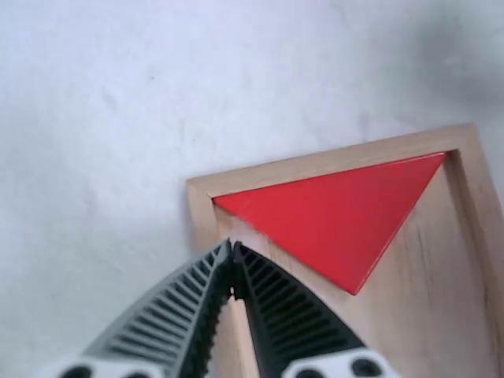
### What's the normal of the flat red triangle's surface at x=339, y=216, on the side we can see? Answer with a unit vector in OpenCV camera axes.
[-0.06, -0.10, -0.99]

